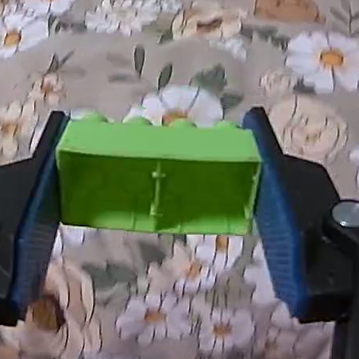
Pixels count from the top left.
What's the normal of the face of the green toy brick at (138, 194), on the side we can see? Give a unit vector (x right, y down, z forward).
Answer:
x=0.01, y=0.56, z=-0.83
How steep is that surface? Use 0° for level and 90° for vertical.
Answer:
67°
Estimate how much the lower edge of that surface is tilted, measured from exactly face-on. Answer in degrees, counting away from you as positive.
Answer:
36
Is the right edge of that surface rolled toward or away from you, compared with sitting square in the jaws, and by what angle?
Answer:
toward me by 3°
